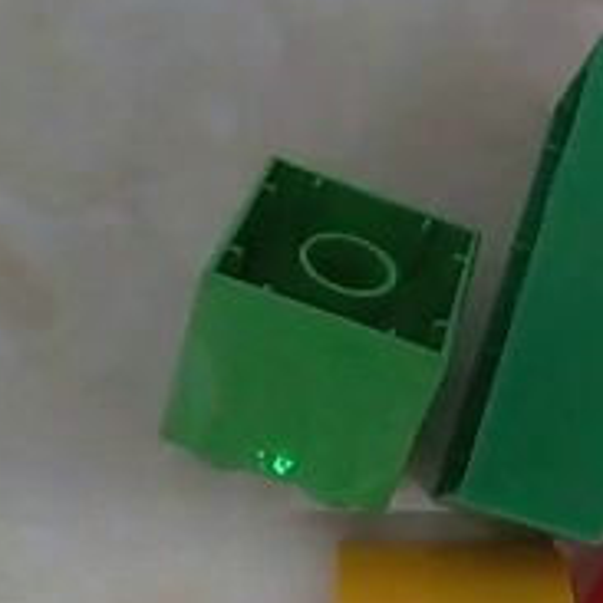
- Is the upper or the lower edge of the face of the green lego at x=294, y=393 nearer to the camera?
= upper
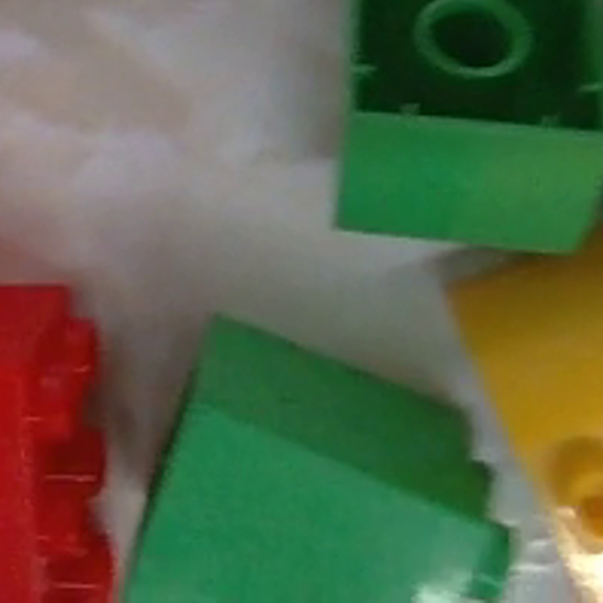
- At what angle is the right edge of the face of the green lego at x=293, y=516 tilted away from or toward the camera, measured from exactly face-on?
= toward by 2°
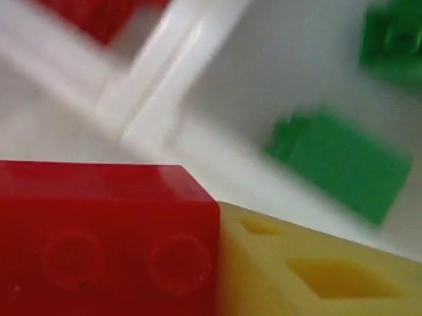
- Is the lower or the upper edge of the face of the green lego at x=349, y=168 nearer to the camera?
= lower
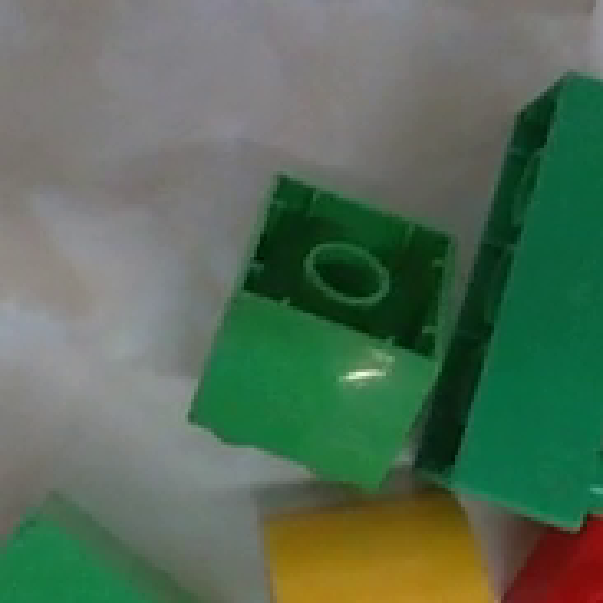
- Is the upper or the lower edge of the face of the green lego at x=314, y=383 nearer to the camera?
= upper
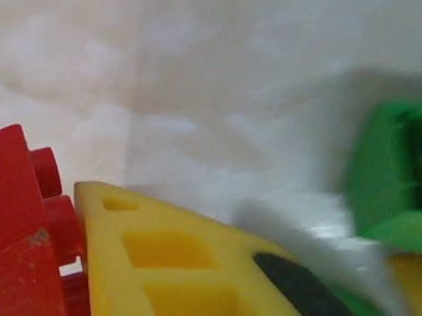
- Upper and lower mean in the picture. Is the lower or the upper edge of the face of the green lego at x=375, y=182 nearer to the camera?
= lower
